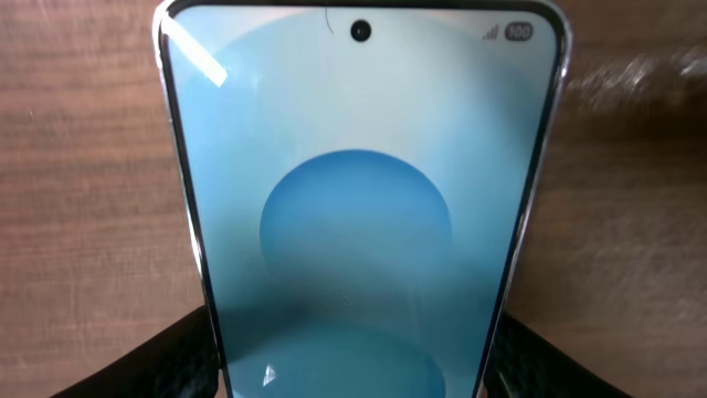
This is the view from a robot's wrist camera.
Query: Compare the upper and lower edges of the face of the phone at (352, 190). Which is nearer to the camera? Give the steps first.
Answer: Normal (right, down, forward): x=0.00, y=0.38, z=-0.92
Result: upper
